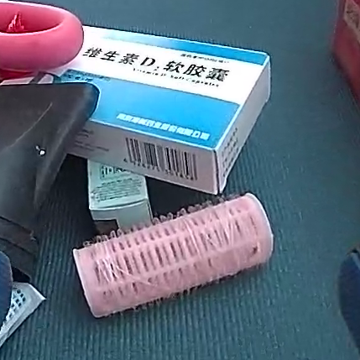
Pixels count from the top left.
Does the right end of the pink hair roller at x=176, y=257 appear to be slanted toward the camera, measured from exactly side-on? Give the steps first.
Ends: right x=269, y=223; left x=82, y=287
Axis, left to right (right, down, forward): x=0.94, y=-0.30, z=0.19
Result: Nope.

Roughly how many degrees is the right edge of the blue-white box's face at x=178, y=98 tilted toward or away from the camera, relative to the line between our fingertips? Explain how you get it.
Normal (right, down, forward): x=-0.09, y=-0.67, z=-0.74
Line between the fingertips: x=1.00, y=0.00, z=0.01
Result: 6 degrees toward.

